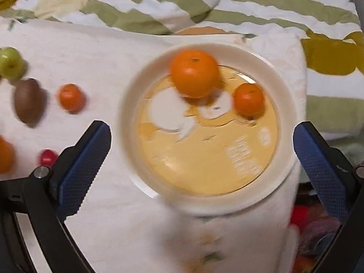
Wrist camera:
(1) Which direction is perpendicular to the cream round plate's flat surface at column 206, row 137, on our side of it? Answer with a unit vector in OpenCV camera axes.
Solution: (-0.10, -0.31, -0.95)
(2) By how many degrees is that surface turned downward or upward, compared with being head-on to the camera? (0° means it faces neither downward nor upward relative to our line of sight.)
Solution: Up by 17 deg.
